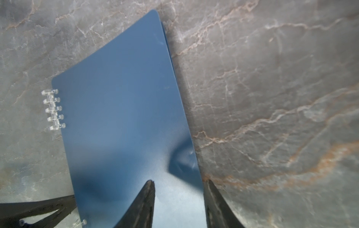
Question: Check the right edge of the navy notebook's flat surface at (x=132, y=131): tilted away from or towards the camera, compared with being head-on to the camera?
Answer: towards

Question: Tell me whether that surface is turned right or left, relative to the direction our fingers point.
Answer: left

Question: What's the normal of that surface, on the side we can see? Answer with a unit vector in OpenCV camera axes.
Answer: (-0.33, 0.08, -0.94)

